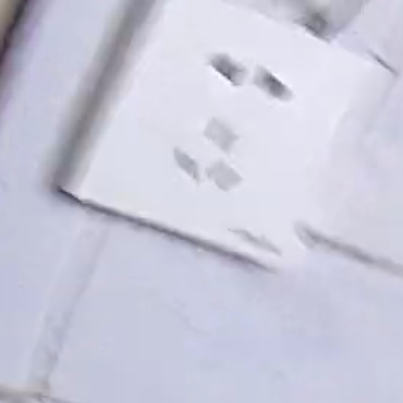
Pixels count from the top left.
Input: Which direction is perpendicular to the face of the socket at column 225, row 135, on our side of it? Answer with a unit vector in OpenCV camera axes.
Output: [0.05, 0.02, -1.00]
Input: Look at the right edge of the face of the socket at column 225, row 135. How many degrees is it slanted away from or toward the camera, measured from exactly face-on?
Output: Away by 4°
